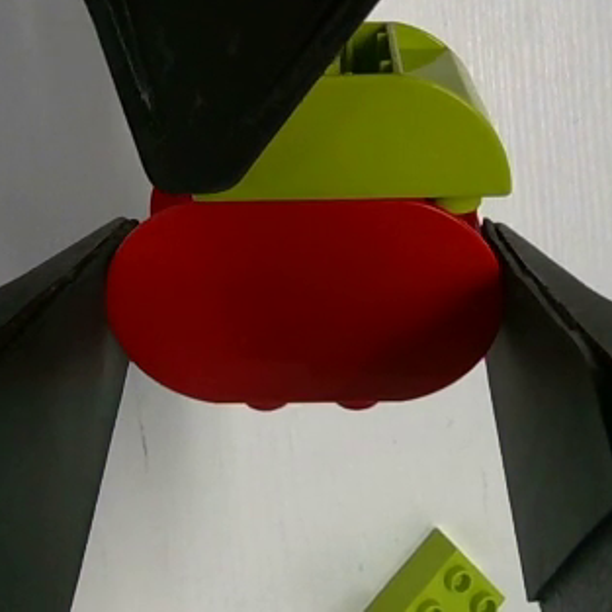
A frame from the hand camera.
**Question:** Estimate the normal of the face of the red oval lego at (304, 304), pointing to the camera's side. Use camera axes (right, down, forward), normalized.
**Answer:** [-0.02, 0.57, -0.82]

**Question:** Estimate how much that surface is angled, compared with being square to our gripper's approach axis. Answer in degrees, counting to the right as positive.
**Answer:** 1

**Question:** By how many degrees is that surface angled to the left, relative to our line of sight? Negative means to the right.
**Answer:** 2

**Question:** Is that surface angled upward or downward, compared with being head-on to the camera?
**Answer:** Down.

